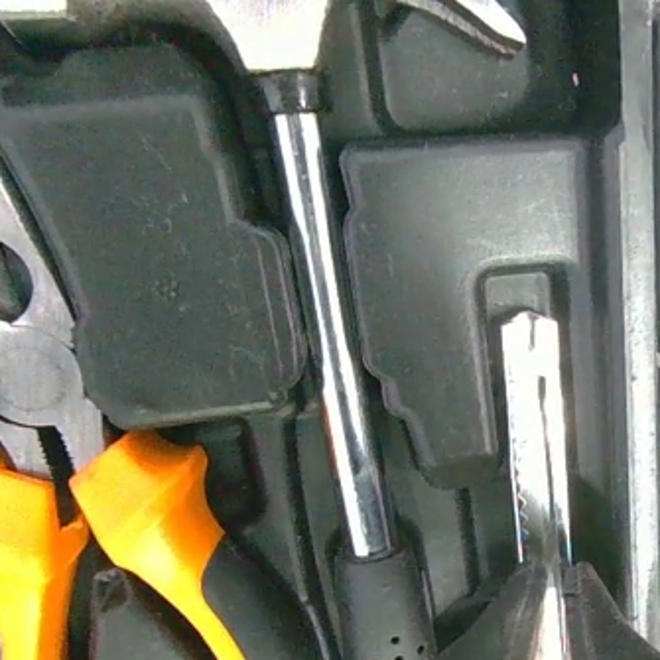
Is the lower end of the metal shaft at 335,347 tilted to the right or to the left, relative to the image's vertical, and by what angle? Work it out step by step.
Ends: lower 372,557; upper 294,114
Result: 10° to the right
